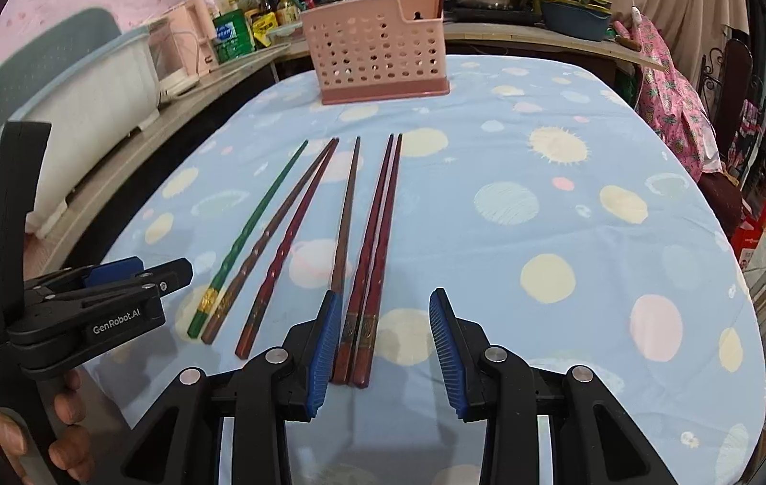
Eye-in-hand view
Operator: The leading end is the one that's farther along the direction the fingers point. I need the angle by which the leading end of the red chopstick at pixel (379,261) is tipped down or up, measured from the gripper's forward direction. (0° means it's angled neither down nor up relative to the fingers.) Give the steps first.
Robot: Ends: upper (400,134); lower (359,387)
Axis, lower to upper (right, down, forward): [0.12, -0.75, 0.65]
Fingers: [0.00, -0.31, 0.95]
Result: up by 31°
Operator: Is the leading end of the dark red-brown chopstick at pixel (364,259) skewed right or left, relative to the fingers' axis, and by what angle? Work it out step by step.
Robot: Ends: upper (391,134); lower (339,384)
Axis, lower to upper (right, down, forward): [0.13, -0.75, 0.65]
Fingers: [0.00, -0.31, 0.95]
Result: right by 8°
